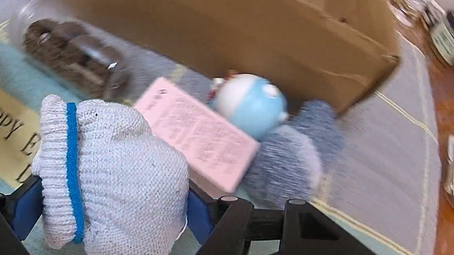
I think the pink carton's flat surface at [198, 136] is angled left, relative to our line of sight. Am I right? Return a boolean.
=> false
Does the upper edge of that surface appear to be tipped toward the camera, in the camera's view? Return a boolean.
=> false
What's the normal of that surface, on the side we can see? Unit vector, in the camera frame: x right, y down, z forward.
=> x=0.31, y=-0.42, z=-0.86
